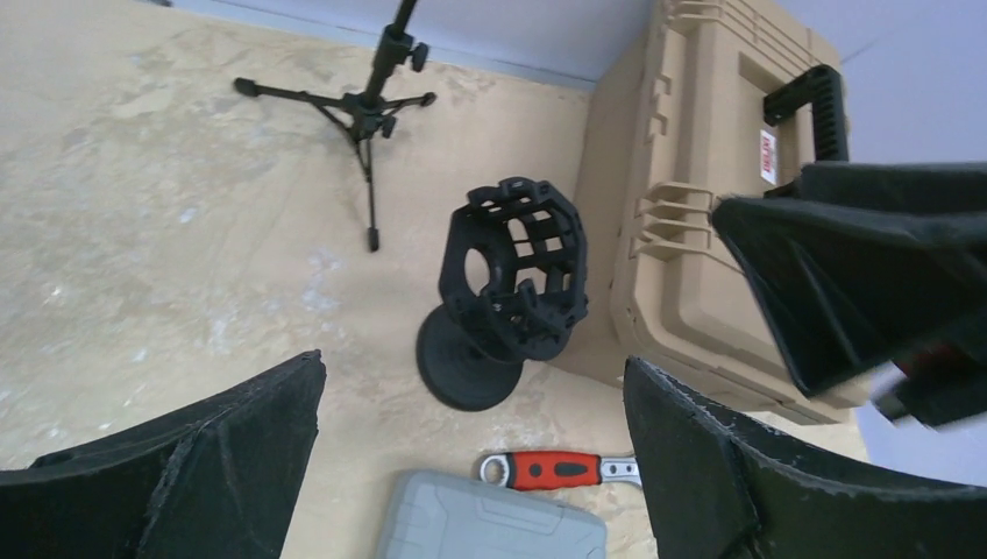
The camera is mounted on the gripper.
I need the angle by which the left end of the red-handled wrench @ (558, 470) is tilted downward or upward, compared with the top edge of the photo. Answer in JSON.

{"direction": "none", "degrees": 0}

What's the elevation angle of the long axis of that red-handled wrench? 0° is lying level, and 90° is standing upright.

1 degree.

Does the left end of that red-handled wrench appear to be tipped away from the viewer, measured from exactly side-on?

No.

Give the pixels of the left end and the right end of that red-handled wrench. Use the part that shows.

(480, 469) and (639, 470)

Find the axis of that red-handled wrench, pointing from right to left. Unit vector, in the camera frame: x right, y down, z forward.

(-0.89, -0.17, -0.41)

